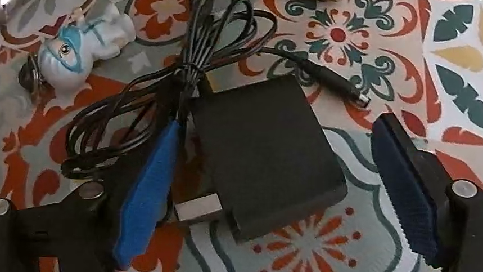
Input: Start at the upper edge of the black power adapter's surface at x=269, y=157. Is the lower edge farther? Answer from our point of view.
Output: no
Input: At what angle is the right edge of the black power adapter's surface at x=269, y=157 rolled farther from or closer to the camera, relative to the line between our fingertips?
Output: 4° farther from the camera
